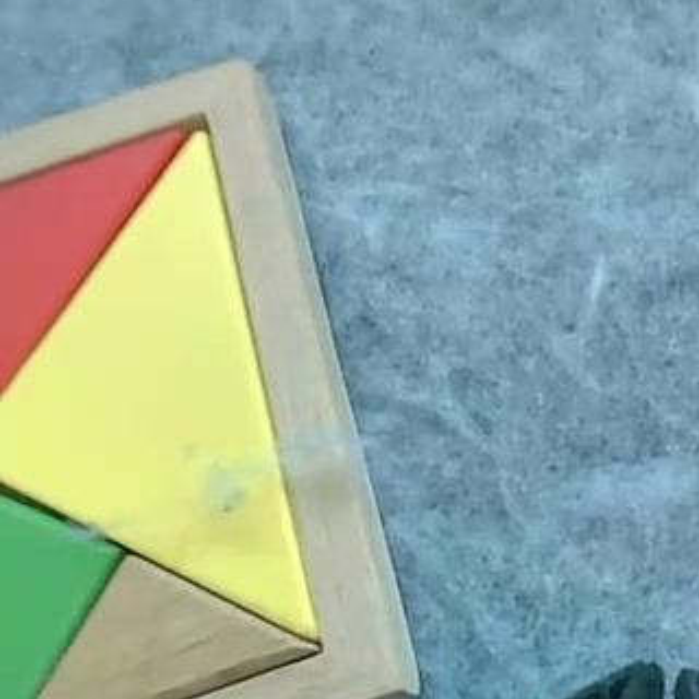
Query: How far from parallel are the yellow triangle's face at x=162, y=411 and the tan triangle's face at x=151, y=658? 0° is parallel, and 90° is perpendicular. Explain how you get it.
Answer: Normal (right, down, forward): x=-0.36, y=-0.43, z=-0.83
Other normal: x=-0.38, y=-0.39, z=-0.84
Result: 2 deg
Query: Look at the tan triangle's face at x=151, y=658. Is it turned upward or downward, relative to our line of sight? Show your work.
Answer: Normal (right, down, forward): x=-0.38, y=-0.39, z=-0.84
Result: Up
